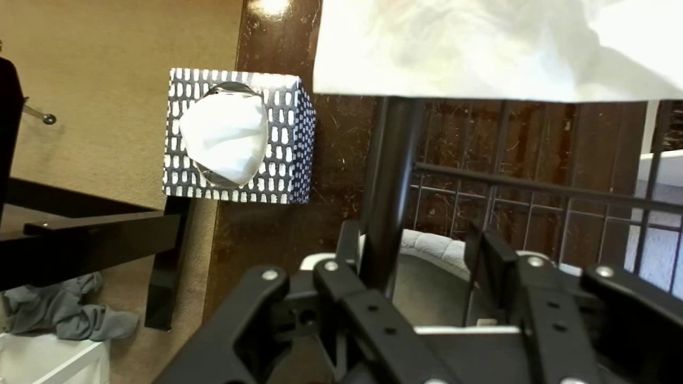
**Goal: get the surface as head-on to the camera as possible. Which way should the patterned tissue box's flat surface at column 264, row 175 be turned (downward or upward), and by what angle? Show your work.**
Normal (right, down, forward): [-0.04, 0.03, -1.00]
Result: 0 degrees

